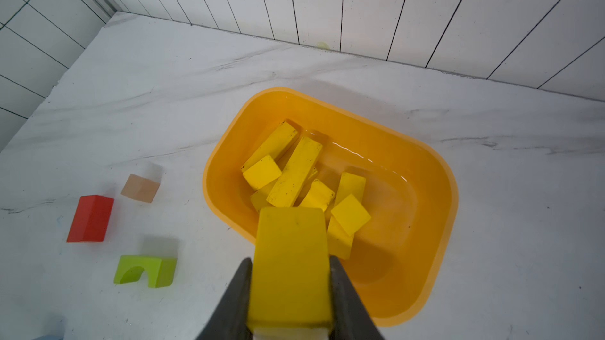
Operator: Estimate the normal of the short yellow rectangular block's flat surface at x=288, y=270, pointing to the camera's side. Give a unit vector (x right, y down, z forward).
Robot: (0.07, -0.59, -0.81)
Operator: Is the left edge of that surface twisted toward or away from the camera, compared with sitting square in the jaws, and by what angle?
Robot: 1° toward the camera.
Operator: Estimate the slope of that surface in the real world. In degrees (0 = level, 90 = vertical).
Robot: 22°.
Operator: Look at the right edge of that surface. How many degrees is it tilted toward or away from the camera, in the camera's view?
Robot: 1° away from the camera.
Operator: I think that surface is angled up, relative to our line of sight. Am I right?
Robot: Yes.
